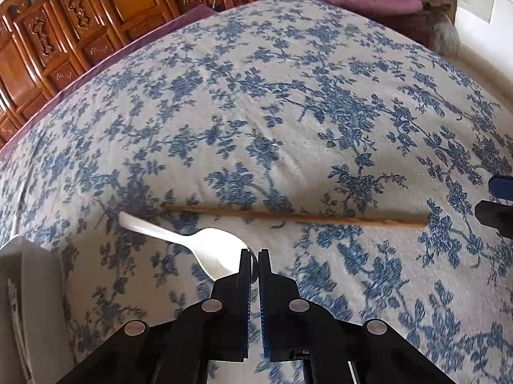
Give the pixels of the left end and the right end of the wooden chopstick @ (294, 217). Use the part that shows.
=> (161, 206) and (426, 224)
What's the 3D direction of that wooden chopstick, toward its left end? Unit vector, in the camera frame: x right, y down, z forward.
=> [-0.97, -0.05, 0.25]
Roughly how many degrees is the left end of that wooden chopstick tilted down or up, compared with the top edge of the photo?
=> Up by 4 degrees
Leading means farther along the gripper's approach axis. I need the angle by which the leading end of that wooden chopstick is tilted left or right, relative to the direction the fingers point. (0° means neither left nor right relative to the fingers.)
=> Left by 74 degrees
